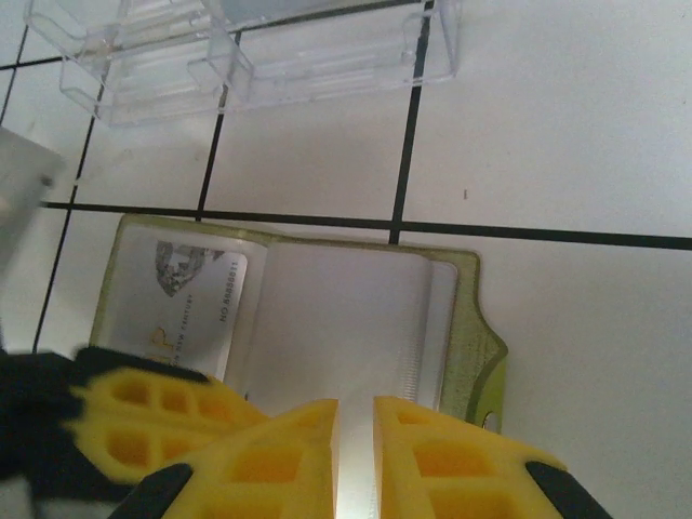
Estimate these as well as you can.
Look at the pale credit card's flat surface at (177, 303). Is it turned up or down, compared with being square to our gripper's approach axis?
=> Up.
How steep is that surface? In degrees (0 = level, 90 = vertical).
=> 3°.
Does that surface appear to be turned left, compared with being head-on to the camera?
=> Yep.
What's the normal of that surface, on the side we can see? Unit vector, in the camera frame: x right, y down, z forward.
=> (-0.36, -0.23, -0.90)
